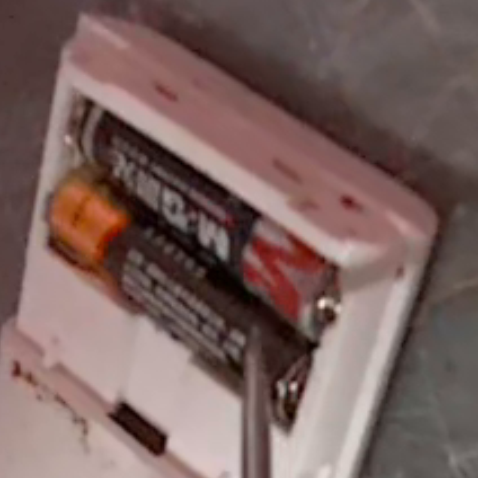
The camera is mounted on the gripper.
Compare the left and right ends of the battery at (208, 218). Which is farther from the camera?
left
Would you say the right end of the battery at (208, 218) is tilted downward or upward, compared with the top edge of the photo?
down
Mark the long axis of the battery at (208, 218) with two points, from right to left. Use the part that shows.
(335, 312) and (78, 121)
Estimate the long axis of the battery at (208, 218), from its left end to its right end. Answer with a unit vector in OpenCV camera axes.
[0.72, 0.49, -0.48]
